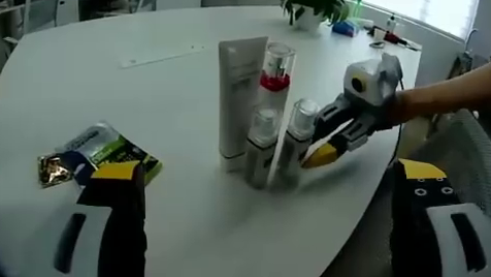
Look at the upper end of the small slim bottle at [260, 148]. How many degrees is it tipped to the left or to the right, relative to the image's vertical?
9° right
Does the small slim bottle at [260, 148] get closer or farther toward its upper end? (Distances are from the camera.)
Closer
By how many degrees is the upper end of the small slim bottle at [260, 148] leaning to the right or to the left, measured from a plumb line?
2° left
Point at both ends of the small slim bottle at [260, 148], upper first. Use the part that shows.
[266, 108] and [254, 188]
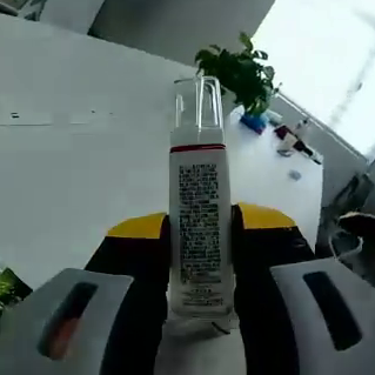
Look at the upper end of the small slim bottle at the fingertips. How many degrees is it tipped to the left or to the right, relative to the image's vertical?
1° left
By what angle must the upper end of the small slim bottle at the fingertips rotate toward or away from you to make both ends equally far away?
0°
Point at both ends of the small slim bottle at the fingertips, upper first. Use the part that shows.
[196, 77] and [201, 318]
